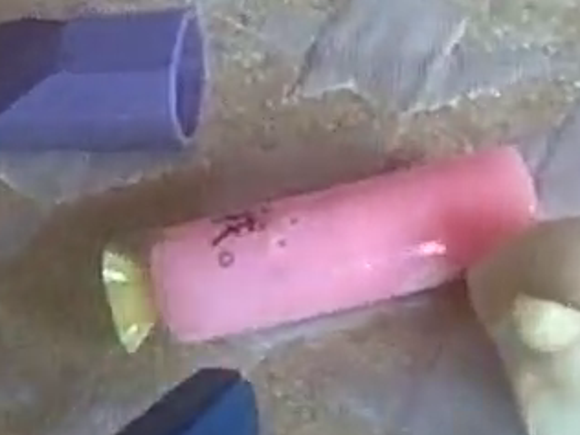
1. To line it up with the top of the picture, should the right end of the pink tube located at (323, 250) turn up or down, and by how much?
turn it 16° down
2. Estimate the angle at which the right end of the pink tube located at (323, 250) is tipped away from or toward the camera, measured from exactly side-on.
1° toward
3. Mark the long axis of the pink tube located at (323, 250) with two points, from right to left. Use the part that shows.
(535, 187) and (112, 311)
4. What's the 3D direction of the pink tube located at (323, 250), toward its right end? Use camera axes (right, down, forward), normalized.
x=0.96, y=-0.28, z=-0.04
